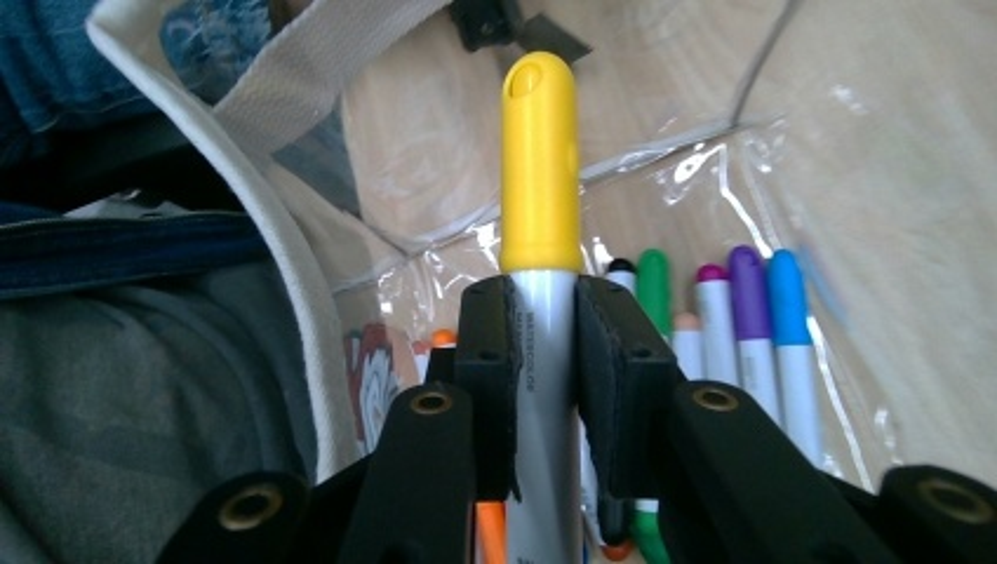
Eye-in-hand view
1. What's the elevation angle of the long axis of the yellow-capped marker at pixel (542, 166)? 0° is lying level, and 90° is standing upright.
1 degree
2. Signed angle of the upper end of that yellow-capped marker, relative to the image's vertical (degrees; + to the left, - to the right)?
1
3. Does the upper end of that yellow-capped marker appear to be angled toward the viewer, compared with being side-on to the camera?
No
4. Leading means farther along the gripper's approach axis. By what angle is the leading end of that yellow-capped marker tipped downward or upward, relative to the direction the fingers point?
Up by 62 degrees
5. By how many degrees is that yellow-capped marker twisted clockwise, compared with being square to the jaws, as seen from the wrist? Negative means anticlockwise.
0
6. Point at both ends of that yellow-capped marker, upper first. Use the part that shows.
(540, 52) and (543, 272)
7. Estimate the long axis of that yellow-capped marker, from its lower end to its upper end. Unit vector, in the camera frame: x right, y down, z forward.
[0.00, -0.98, 0.18]
